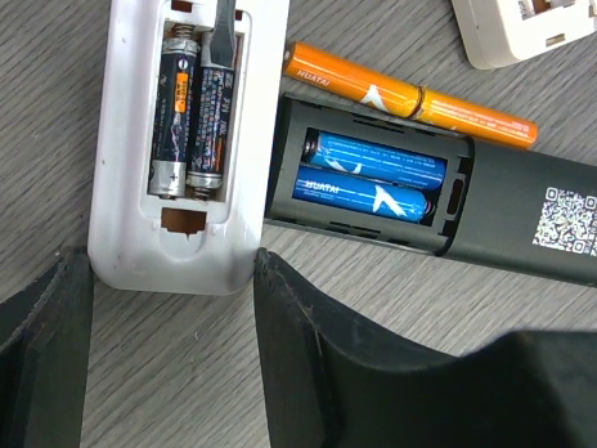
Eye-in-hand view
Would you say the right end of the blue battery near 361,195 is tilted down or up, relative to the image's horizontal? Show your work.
Ends: right 431,210; left 296,180
Result: Down
